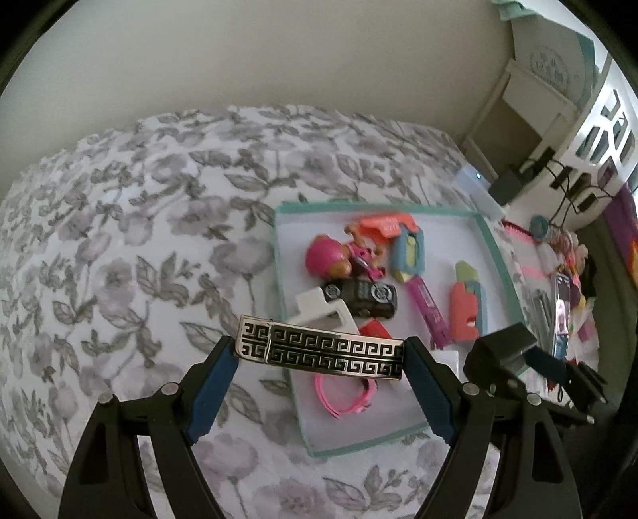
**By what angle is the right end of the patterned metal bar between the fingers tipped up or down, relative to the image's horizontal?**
10 deg down

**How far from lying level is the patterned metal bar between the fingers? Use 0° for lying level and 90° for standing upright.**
3 deg

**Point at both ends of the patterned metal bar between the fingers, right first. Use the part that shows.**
x=403, y=363 and x=237, y=333

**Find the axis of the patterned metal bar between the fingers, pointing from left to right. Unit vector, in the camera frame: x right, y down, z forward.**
x=0.98, y=0.20, z=0.01

